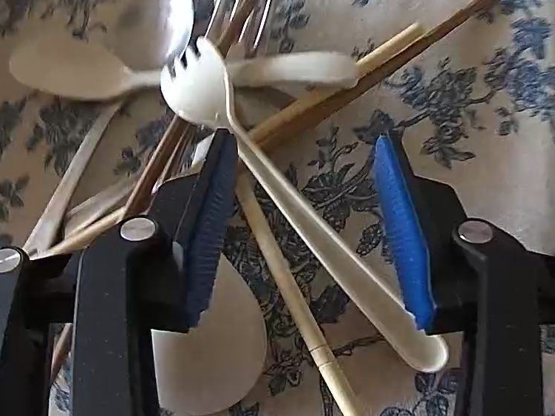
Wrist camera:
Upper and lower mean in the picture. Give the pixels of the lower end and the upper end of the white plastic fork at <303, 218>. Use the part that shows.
<440, 368> and <177, 54>
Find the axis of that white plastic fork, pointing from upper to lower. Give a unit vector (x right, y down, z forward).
(0.61, 0.78, -0.10)
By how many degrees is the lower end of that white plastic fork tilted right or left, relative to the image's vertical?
40° right
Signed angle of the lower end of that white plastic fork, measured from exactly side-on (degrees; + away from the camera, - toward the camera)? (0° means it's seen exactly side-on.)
-3
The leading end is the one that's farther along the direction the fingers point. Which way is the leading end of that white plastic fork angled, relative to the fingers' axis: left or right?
Left
